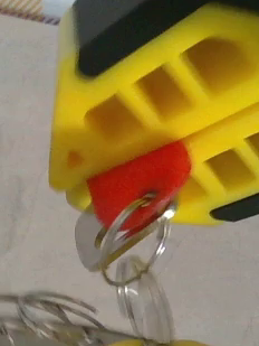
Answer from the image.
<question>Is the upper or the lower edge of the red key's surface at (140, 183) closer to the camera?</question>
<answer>lower</answer>
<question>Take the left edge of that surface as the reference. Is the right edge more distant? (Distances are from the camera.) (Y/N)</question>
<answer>N</answer>
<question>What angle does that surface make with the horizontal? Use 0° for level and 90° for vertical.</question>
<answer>44 deg</answer>
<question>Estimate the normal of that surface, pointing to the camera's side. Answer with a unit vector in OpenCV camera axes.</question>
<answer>(-0.58, -0.34, -0.74)</answer>
